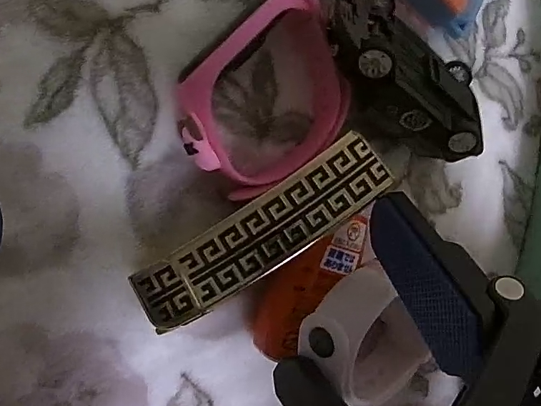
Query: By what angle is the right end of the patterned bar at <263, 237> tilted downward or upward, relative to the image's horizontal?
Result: 35 degrees up
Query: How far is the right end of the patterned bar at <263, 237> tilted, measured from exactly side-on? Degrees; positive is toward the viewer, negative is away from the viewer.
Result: 5
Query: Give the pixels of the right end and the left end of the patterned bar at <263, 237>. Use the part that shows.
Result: <375, 151> and <143, 313>
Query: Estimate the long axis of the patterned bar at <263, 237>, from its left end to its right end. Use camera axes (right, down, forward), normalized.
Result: [0.81, -0.59, -0.02]
